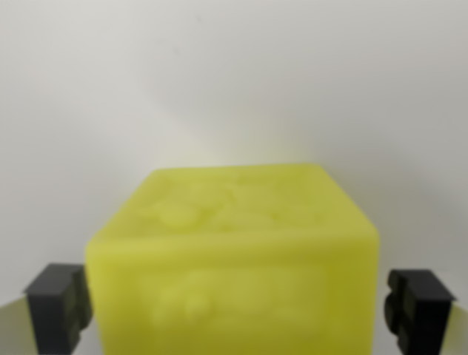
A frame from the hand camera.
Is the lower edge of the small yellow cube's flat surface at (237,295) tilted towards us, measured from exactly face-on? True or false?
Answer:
False
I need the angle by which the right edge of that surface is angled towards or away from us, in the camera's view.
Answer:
1° away
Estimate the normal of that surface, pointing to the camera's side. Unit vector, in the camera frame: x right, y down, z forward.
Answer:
[0.01, 0.25, -0.97]
